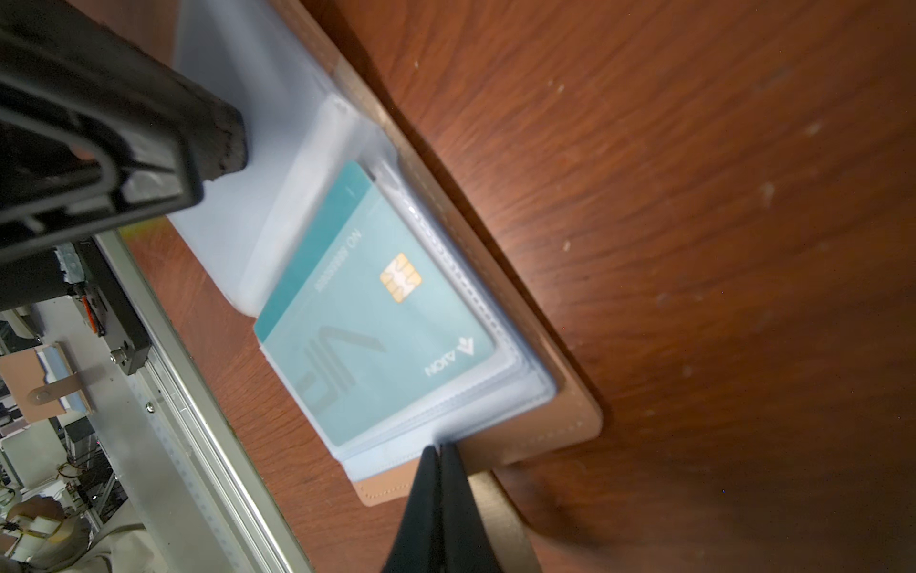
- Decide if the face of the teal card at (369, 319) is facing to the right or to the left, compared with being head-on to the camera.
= To the left
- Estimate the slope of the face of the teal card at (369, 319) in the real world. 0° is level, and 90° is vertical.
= 1°
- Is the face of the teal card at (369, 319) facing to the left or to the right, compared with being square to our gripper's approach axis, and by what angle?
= To the left by 28°
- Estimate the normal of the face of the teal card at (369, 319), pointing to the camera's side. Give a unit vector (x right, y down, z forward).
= [-0.45, 0.34, -0.83]
